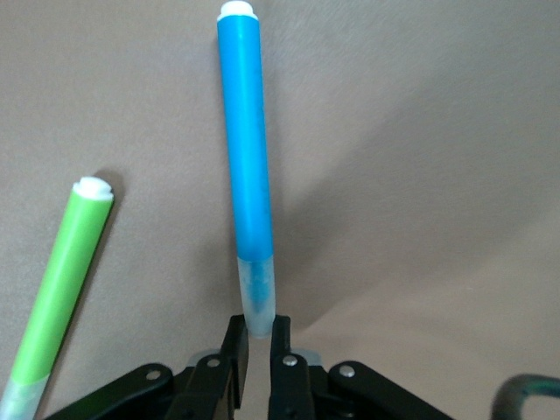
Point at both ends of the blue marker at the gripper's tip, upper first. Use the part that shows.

[235, 1] and [262, 336]

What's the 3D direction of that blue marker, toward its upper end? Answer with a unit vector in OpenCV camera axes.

x=-0.06, y=-0.97, z=-0.22

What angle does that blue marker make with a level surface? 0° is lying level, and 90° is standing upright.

0 degrees

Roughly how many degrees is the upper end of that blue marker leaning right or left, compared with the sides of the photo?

5 degrees left

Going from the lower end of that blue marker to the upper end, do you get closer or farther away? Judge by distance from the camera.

closer

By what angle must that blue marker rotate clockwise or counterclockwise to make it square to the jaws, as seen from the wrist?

turn it 3 degrees clockwise

